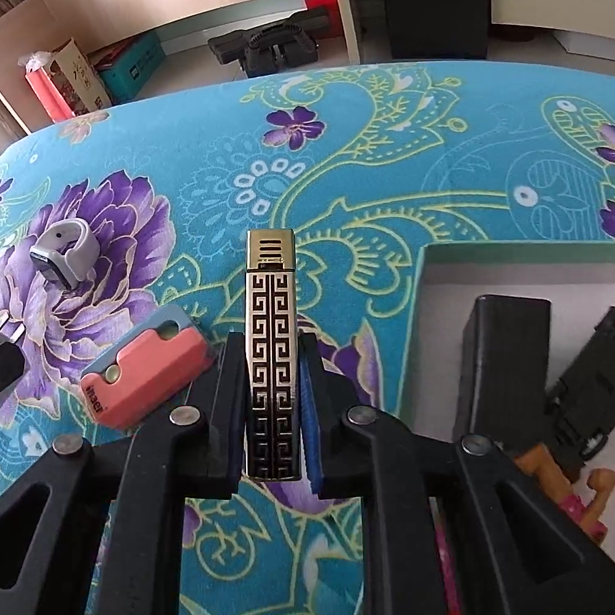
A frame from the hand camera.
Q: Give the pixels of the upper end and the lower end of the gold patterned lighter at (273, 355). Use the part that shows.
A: (268, 229) and (278, 480)
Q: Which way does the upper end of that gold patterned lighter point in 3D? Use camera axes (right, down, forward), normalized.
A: [-0.07, -0.96, 0.25]
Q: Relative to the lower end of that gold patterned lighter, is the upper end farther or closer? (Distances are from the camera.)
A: farther
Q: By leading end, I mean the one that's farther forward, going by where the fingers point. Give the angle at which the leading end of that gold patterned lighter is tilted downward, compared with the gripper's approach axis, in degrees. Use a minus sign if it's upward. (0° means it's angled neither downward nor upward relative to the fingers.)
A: -51
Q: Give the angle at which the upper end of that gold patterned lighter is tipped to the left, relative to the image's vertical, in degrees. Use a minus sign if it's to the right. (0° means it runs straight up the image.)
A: 2
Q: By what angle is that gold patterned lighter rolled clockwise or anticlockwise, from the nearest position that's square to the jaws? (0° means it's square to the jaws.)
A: 3° anticlockwise
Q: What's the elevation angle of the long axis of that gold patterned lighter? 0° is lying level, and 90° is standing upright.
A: 10°
